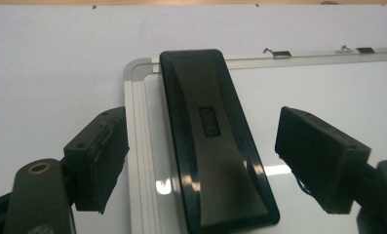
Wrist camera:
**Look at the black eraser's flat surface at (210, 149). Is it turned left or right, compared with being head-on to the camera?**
right

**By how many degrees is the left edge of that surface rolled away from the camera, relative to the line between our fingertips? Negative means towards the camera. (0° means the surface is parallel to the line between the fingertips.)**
-6

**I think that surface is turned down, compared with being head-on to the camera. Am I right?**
no

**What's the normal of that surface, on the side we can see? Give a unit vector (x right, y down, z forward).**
(0.15, -0.50, -0.85)

